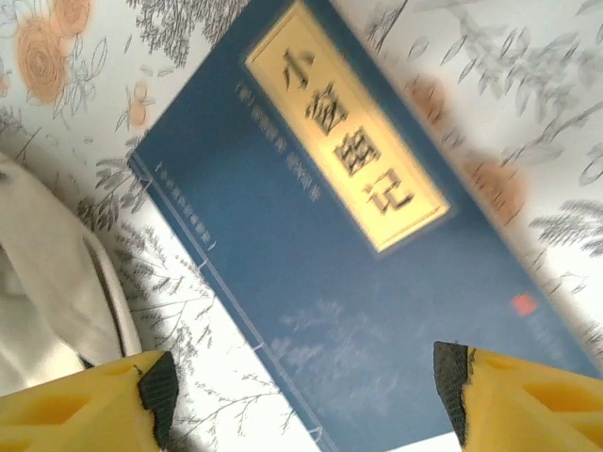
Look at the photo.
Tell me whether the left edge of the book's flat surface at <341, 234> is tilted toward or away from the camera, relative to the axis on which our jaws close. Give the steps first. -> Normal (right, down, forward): x=-0.42, y=0.26, z=-0.87
Line between the fingertips: x=1.00, y=-0.02, z=-0.01
Result: Away.
